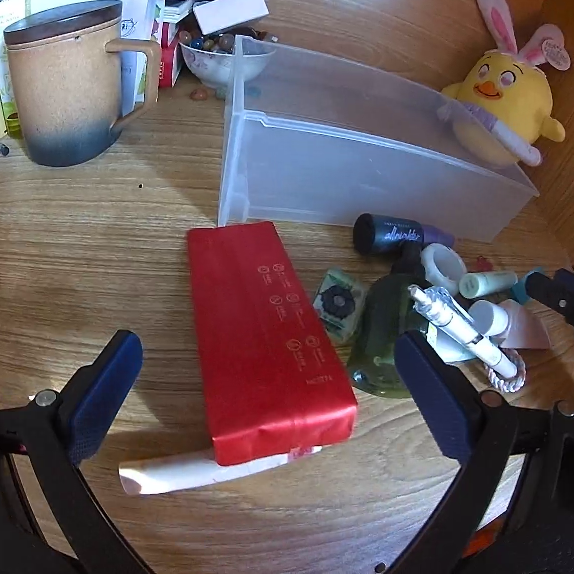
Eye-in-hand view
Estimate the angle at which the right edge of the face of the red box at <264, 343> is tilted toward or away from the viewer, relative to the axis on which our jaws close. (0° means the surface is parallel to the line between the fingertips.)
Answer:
away from the viewer by 3°
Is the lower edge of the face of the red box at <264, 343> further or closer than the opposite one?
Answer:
closer
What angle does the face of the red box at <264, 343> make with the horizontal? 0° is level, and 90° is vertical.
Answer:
16°
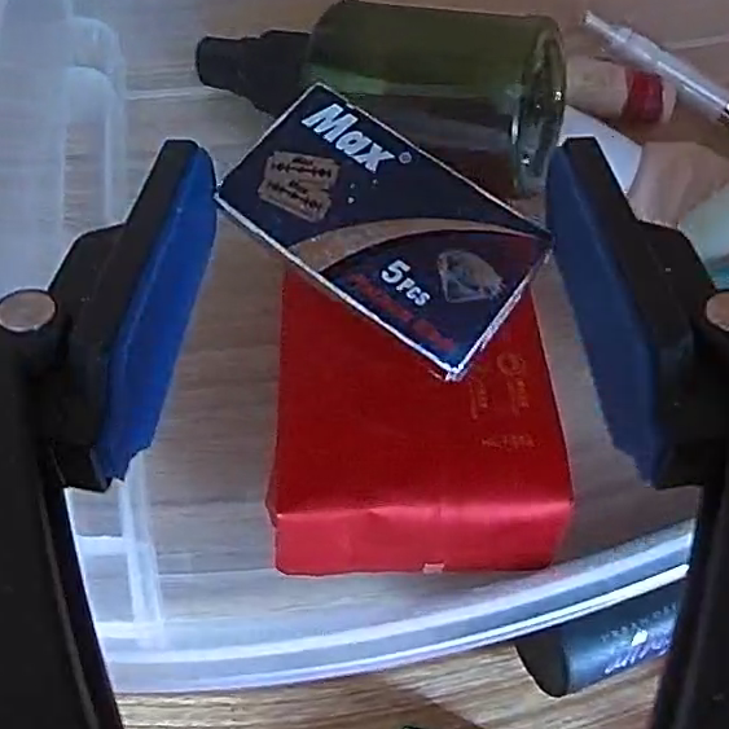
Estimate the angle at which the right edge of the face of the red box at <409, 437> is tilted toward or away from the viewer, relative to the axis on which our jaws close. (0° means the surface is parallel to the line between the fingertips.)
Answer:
away from the viewer by 7°
